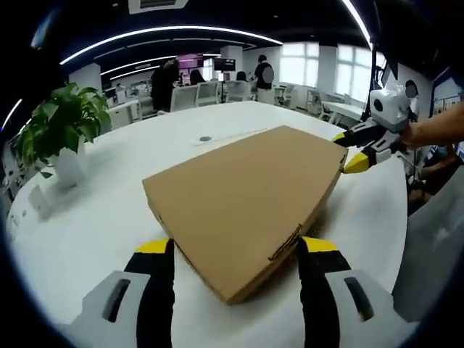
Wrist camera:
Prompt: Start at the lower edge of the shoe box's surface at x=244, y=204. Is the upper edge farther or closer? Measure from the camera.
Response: farther

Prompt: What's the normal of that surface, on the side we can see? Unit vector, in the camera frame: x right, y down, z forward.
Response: x=-0.01, y=-0.80, z=-0.60

